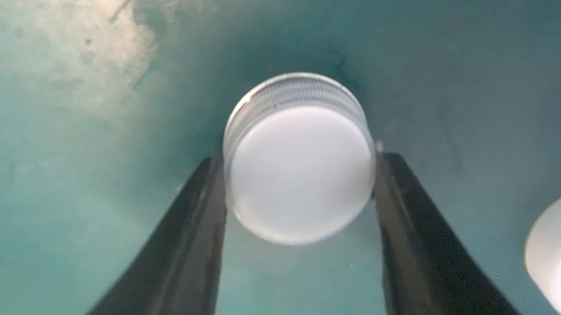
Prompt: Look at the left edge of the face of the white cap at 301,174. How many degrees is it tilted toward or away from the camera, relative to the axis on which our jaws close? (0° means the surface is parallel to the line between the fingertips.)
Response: 4 degrees toward the camera.

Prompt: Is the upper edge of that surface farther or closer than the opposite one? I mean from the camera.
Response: Closer.

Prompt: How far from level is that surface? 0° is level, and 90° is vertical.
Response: 4 degrees.

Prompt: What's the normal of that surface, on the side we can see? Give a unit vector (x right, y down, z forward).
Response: (0.05, 0.56, -0.83)

